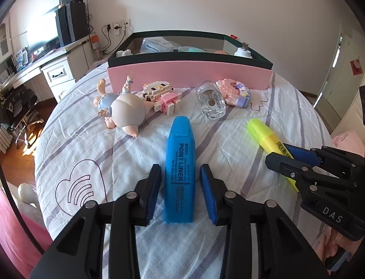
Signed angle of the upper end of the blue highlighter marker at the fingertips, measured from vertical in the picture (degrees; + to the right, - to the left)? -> 1
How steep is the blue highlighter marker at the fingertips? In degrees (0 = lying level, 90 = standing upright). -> 7 degrees
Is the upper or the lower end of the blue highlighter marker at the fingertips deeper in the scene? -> upper
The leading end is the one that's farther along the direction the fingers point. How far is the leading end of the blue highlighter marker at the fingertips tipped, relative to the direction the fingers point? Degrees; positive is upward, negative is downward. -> 41
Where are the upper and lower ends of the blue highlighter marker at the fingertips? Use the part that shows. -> <181, 116> and <179, 223>
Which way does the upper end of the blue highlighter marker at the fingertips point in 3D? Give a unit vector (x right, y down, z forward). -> [0.00, -0.86, 0.51]
